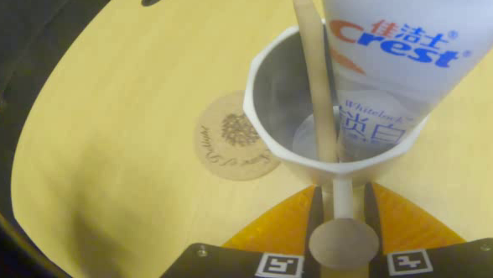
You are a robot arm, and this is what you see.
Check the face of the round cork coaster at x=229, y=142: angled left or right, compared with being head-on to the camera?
Left.

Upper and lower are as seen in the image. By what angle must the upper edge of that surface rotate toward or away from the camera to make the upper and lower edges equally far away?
Turn it 19° toward the camera.

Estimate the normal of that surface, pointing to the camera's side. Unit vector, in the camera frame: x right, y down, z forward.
(-0.31, -0.31, -0.90)

